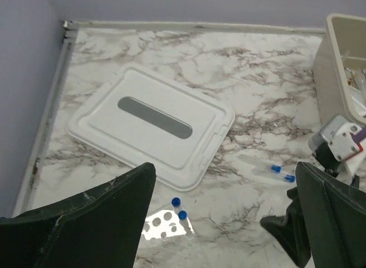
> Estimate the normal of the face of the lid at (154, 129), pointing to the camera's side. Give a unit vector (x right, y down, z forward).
(-0.06, -0.48, -0.87)
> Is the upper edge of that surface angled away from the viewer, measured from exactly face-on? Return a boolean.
true
